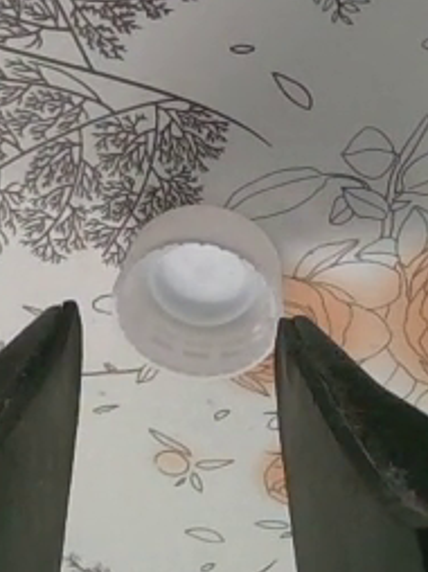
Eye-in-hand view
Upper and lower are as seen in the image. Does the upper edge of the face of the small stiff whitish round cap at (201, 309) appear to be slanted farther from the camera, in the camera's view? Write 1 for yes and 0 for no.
0
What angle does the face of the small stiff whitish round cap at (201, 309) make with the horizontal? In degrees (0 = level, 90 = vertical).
26°
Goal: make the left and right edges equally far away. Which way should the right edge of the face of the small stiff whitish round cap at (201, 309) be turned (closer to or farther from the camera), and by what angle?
turn it farther from the camera by 5°
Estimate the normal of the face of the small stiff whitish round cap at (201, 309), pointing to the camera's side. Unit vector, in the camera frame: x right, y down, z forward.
x=-0.08, y=0.14, z=-0.99
